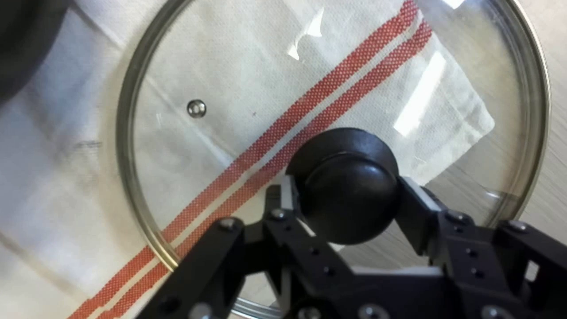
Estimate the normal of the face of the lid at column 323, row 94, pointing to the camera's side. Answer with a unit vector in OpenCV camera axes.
[0.02, 0.33, -0.94]
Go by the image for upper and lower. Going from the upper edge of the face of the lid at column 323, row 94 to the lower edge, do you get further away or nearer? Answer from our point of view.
further away
